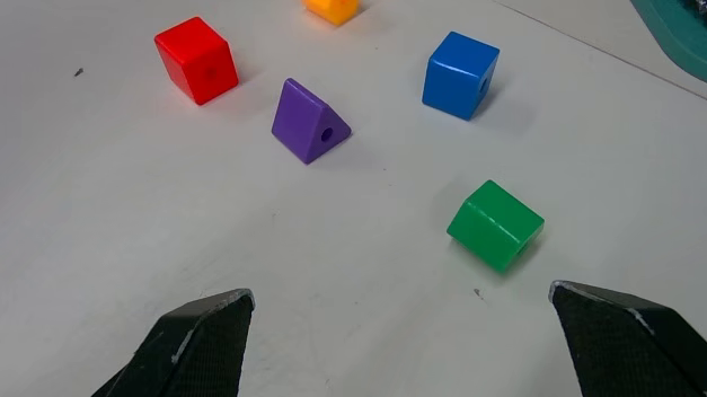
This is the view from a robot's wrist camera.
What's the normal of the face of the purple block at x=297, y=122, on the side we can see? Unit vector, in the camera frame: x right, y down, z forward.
[-0.64, 0.23, -0.73]
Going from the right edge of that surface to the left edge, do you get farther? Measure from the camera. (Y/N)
Y
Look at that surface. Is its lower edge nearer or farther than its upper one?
Farther
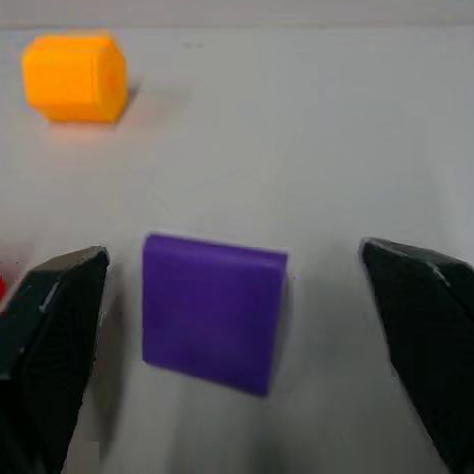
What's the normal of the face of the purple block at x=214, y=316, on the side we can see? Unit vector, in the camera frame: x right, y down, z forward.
[-0.15, 0.30, -0.94]
